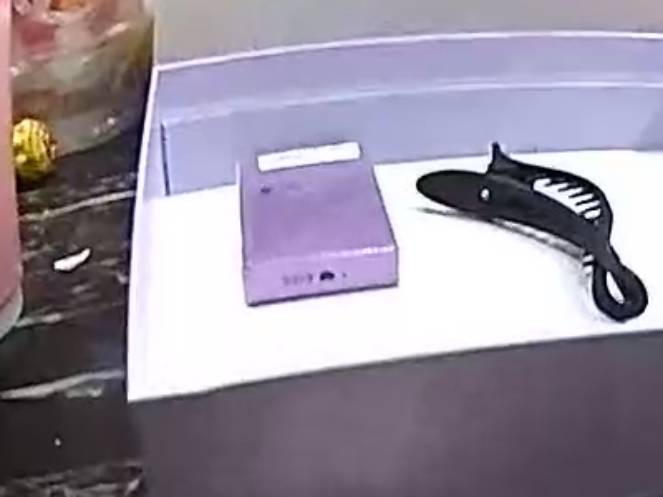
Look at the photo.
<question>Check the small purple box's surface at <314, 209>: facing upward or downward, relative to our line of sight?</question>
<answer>Upward.</answer>
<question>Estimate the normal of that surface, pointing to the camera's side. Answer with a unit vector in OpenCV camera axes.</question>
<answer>(-0.03, -0.88, -0.48)</answer>
